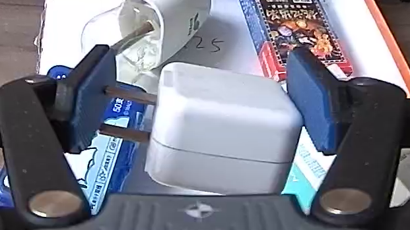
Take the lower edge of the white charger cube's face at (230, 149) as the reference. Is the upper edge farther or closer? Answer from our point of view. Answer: Closer
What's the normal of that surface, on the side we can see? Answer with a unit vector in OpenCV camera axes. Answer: [-0.06, 0.41, -0.91]
